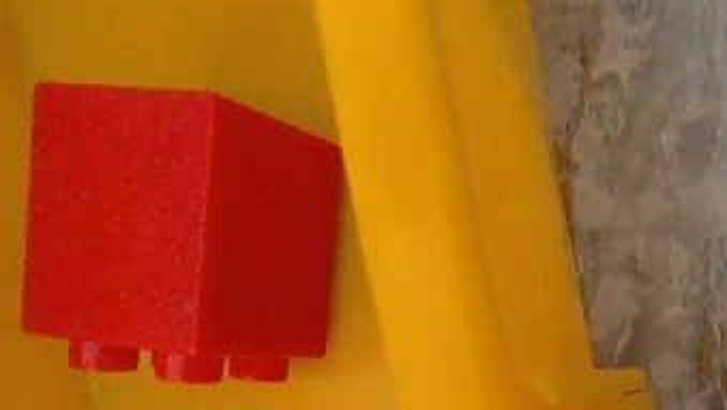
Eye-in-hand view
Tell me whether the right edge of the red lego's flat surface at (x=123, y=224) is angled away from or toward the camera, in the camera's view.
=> toward
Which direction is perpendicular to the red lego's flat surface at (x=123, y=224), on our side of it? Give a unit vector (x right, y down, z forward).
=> (-0.43, -0.13, -0.89)
